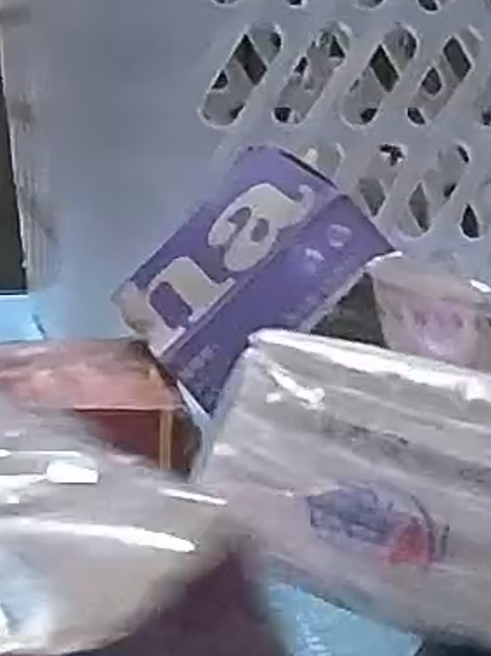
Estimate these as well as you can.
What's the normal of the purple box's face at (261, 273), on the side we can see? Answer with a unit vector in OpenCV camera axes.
[-0.46, -0.63, -0.63]

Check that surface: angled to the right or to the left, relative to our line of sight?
left

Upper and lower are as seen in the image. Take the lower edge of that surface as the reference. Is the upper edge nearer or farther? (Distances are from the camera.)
farther

